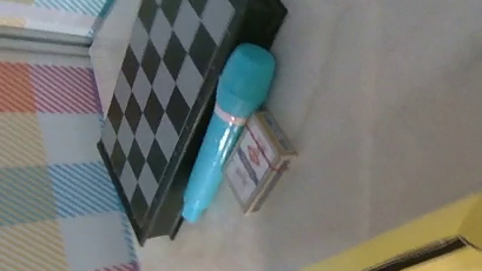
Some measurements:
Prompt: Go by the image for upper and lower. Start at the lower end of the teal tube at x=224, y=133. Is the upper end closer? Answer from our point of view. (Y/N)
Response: Y

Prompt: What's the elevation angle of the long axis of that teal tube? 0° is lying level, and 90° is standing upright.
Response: 4°.

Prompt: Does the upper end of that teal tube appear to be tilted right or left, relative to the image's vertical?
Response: Right.

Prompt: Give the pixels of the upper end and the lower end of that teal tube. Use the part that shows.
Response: x=259, y=46 and x=188, y=222

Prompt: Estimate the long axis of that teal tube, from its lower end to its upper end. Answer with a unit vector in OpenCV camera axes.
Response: [0.31, -0.72, -0.62]

